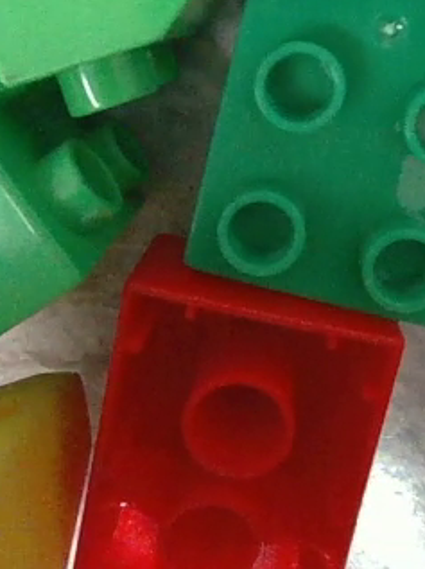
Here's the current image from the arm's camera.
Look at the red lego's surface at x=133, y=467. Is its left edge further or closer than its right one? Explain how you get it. Normal (right, down, forward): x=-0.10, y=0.35, z=-0.93
Result: Further.
